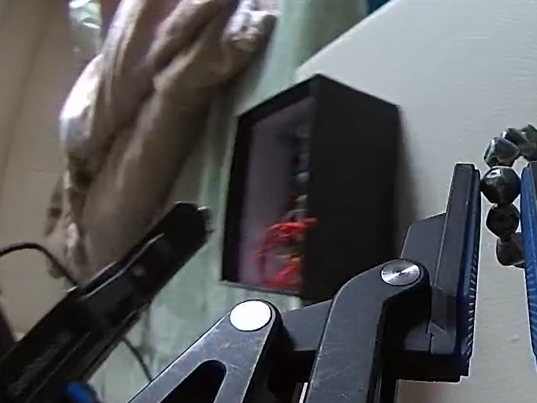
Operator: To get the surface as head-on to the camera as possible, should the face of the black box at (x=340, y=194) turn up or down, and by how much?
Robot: turn it 9° down
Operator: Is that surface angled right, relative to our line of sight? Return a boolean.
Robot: true
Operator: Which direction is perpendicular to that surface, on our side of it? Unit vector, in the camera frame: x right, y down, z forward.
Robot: [0.46, -0.11, -0.88]
